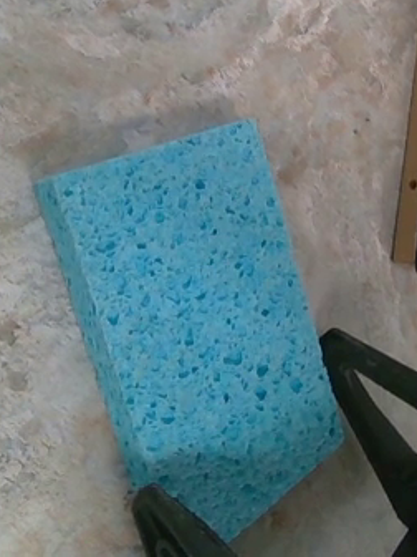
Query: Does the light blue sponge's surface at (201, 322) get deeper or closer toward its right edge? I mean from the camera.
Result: deeper
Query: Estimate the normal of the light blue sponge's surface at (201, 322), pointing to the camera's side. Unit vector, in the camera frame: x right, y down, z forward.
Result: [0.61, 0.03, -0.79]
